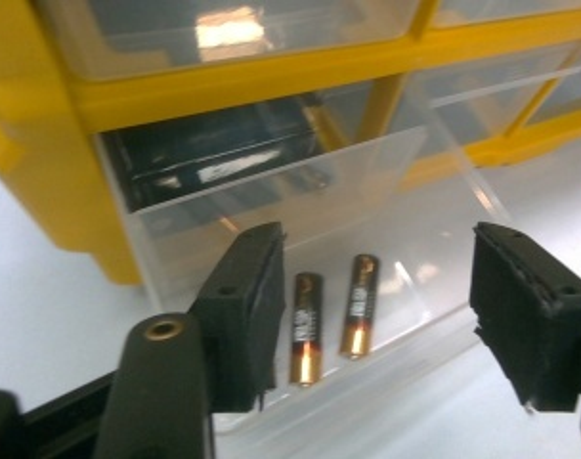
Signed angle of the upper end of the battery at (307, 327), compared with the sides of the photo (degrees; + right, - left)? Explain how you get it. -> Ends: upper (309, 272); lower (305, 385)
Result: 2
